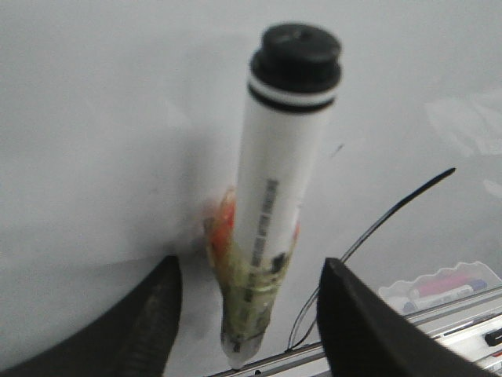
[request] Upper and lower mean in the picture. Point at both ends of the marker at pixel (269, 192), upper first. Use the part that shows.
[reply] (306, 25) and (231, 367)
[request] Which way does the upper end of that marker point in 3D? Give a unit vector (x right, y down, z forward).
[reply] [0.13, -0.73, -0.67]
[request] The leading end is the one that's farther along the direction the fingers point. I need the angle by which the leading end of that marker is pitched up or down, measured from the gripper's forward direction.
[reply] 70° down
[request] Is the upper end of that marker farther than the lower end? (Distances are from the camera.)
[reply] nope
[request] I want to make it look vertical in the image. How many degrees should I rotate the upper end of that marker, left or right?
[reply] turn it 12° left
